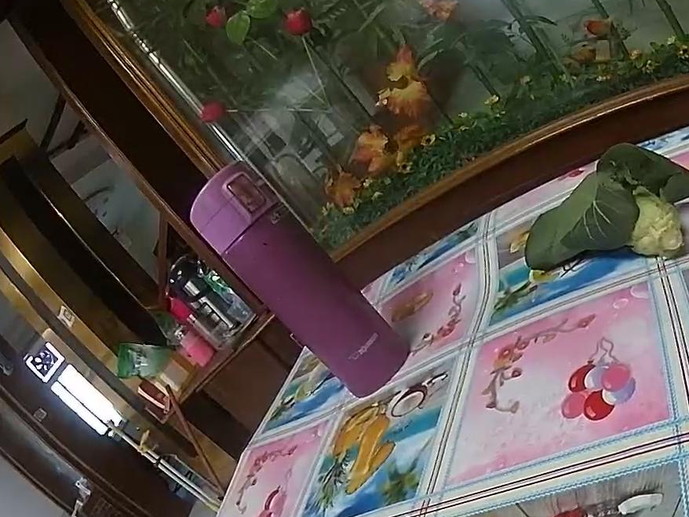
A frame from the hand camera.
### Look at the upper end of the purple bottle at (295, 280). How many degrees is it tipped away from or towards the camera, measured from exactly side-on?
9° towards

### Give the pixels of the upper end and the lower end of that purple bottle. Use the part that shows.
(209, 179) and (386, 382)

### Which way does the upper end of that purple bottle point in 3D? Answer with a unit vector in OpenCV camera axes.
[-0.62, -0.76, -0.18]

